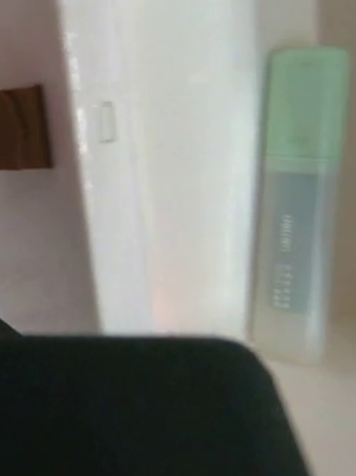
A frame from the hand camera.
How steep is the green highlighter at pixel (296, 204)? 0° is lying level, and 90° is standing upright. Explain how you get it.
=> Ends: upper (306, 49); lower (285, 360)
Axis, lower to upper (right, down, forward): [0.05, -0.95, -0.29]
Up: [0.68, 0.20, -0.70]
Result: 3 degrees
